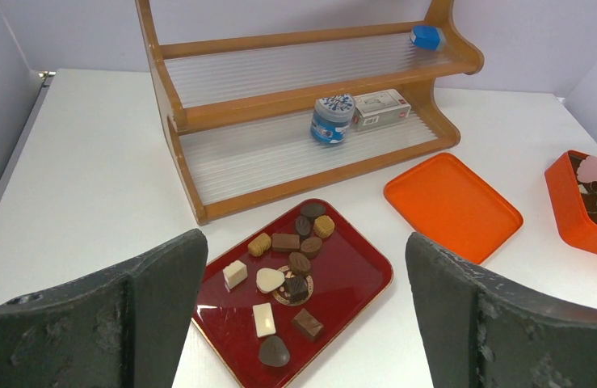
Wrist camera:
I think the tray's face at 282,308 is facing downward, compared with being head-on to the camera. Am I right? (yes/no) no
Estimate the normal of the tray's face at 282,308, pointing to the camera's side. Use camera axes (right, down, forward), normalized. [0.15, -0.60, -0.79]
